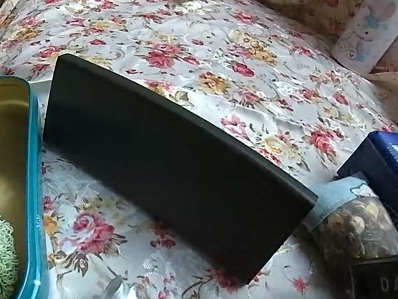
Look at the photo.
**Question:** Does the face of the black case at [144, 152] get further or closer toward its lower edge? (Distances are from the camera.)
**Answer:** Further

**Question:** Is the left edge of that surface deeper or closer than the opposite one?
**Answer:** Deeper

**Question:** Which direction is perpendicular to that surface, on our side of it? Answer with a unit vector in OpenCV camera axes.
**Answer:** (-0.48, 0.20, -0.86)

